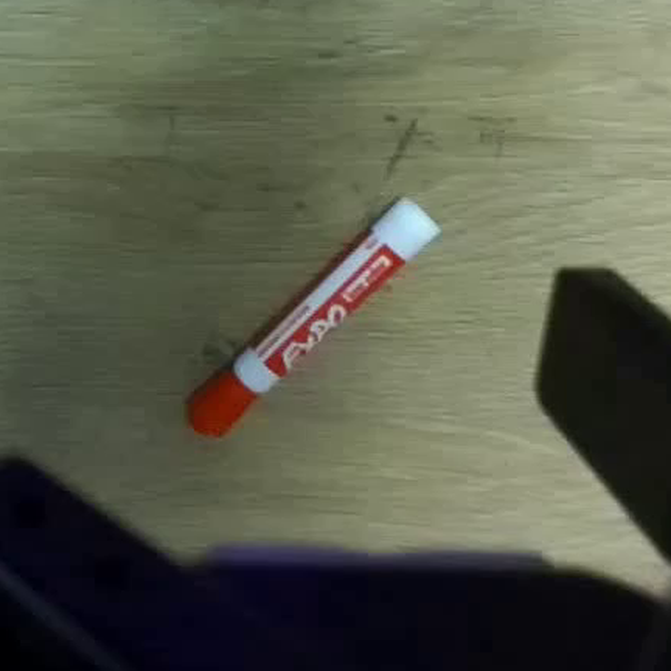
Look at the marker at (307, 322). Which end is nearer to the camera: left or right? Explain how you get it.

Ends: right (424, 210); left (193, 430)
Axis, left to right (right, down, forward): x=0.71, y=-0.69, z=-0.14
Result: Right.

